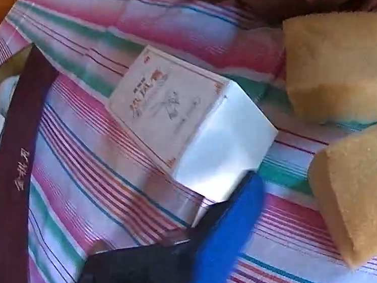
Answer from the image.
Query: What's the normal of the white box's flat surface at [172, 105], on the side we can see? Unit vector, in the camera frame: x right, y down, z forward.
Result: (-0.63, -0.41, -0.66)
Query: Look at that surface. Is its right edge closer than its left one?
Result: Yes
